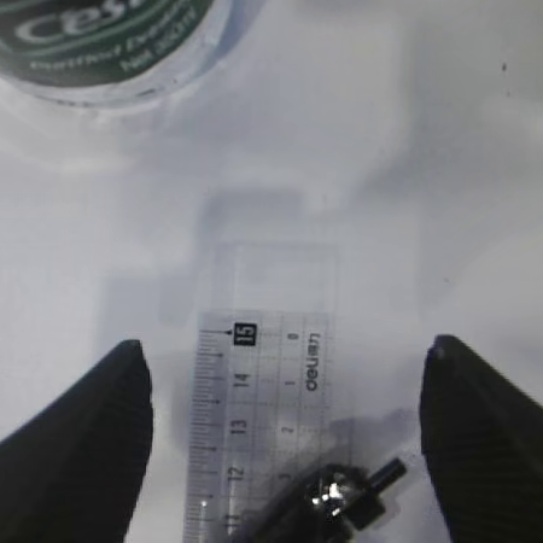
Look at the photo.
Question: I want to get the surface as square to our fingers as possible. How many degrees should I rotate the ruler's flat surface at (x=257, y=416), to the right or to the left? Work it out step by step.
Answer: Normal (right, down, forward): (-0.02, 0.00, -1.00)
Fingers: (0.00, -0.48, 0.88)
Result: turn it 1 degree right

